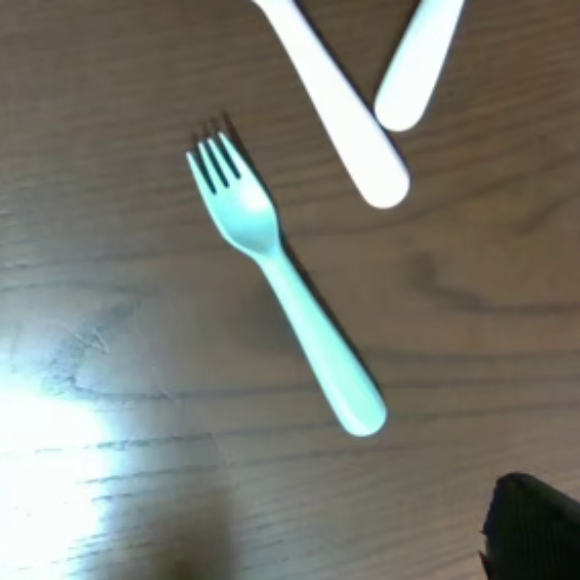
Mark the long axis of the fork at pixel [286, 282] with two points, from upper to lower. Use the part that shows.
[200, 141] and [375, 431]

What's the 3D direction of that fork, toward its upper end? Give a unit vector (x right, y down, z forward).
[-0.48, -0.81, -0.33]

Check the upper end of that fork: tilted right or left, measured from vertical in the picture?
Left.

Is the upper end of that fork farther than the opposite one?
No.

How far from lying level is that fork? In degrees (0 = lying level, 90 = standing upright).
0°.

